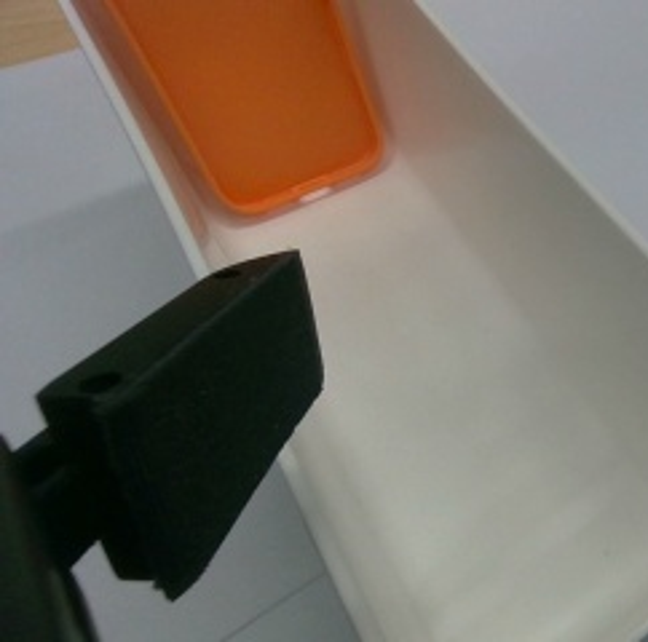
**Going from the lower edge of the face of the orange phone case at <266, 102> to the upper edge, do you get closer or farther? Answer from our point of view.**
closer

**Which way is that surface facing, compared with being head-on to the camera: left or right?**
right

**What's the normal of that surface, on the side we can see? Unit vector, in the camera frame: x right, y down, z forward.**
x=0.26, y=0.45, z=-0.85

